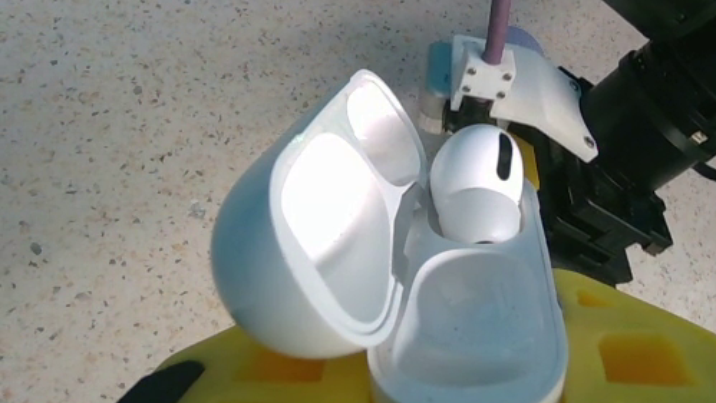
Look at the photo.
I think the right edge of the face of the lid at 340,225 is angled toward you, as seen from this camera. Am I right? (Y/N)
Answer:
N
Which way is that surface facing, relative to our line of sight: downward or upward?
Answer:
Upward
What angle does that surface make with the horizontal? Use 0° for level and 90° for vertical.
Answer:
36 degrees
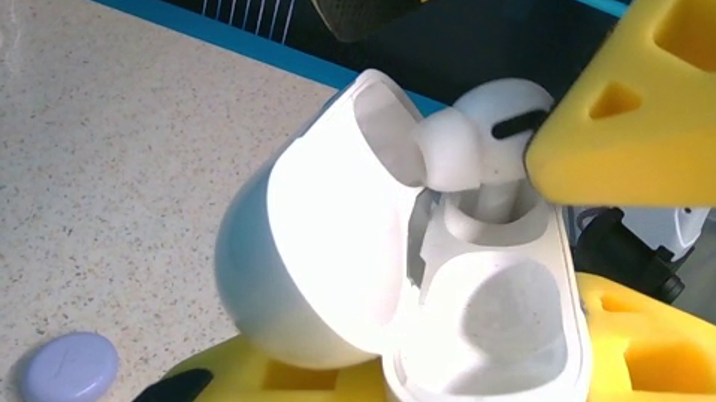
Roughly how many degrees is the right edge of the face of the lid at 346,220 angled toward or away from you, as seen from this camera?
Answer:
Away from me by 42 degrees
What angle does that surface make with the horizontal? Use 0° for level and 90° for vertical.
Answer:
28 degrees
